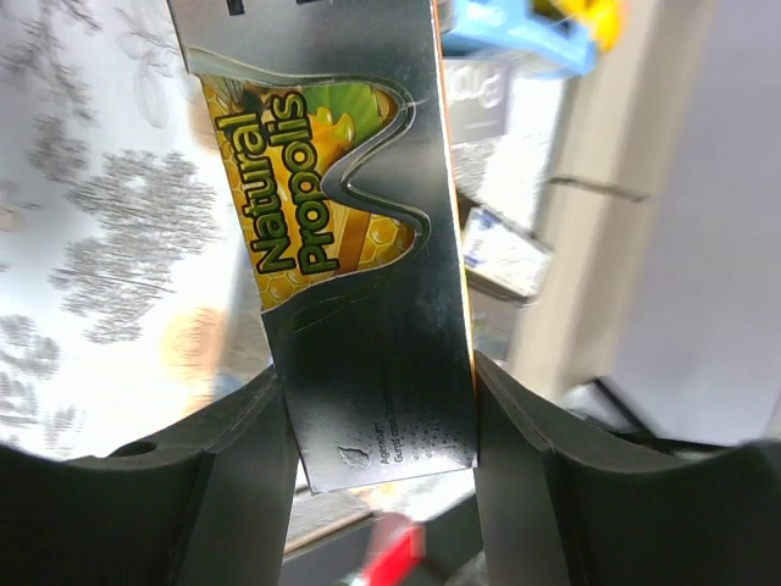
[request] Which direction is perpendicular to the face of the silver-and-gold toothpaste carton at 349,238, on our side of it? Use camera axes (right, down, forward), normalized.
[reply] [0.06, 0.31, -0.95]
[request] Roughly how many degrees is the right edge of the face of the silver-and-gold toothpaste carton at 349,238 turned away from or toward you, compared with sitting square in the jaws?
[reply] Away from me by 4 degrees.
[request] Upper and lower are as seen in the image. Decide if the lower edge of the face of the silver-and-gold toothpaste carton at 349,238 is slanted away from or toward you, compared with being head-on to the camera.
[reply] Away from me.
